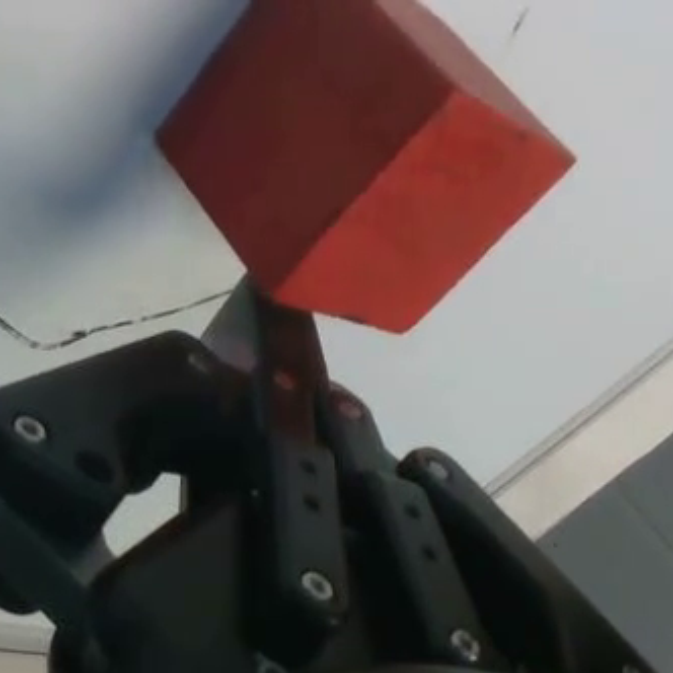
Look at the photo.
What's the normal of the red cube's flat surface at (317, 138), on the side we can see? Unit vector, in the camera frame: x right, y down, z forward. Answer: [-0.66, -0.10, -0.75]
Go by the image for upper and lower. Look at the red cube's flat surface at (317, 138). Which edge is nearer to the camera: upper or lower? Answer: Lower.
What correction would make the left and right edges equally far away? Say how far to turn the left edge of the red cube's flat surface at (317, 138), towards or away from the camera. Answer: Turn it towards the camera by 43°.
